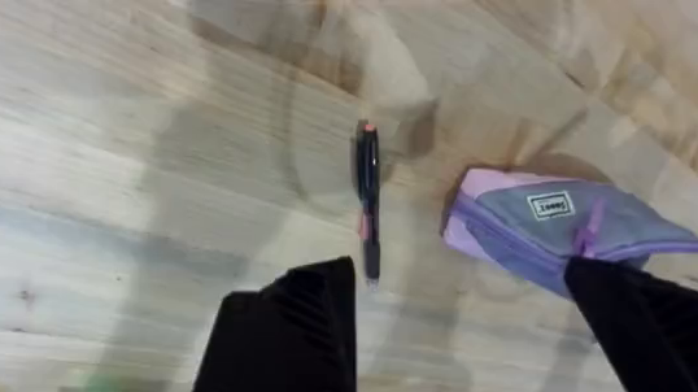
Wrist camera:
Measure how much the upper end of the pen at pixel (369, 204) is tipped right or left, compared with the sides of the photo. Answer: Left by 2°.
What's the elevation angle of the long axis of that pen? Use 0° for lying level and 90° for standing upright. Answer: 1°.
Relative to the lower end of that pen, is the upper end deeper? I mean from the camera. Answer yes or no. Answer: No.
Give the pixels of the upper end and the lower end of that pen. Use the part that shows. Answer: (366, 122) and (373, 283)
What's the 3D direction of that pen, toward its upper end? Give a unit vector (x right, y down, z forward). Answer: (-0.06, -0.89, -0.45)
